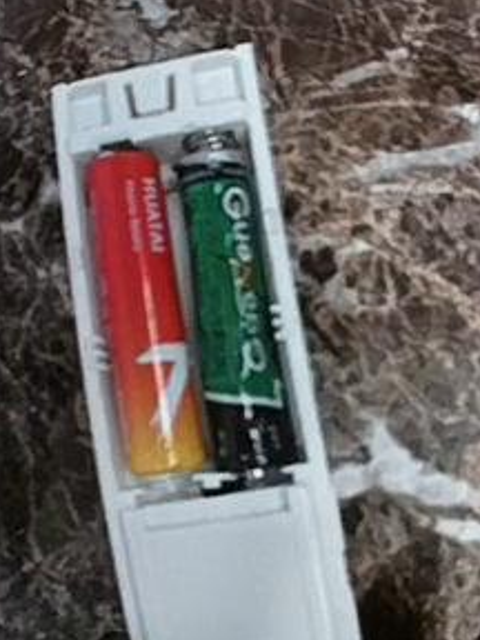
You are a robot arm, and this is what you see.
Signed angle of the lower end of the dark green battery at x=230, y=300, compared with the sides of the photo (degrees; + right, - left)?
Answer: 8
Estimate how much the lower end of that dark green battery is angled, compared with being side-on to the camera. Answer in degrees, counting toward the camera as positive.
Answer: 8
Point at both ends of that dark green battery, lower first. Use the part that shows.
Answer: x=255, y=470 and x=208, y=130
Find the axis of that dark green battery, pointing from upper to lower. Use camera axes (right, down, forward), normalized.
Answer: x=0.14, y=0.98, z=-0.11
